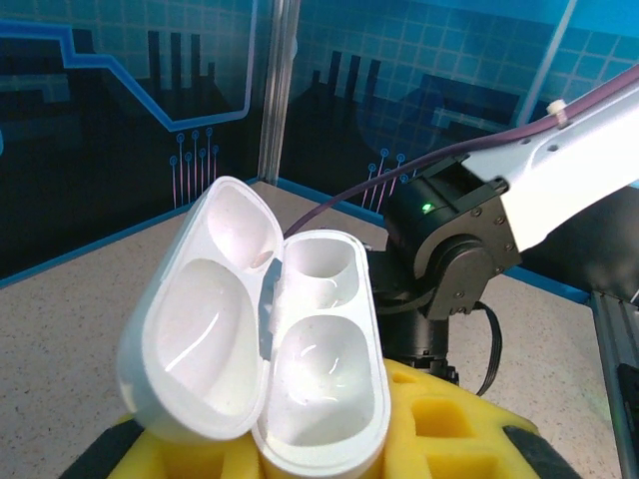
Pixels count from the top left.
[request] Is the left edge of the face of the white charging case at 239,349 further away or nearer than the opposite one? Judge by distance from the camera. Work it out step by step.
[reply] Normal (right, down, forward): x=0.73, y=-0.55, z=-0.40
Result: Nearer.
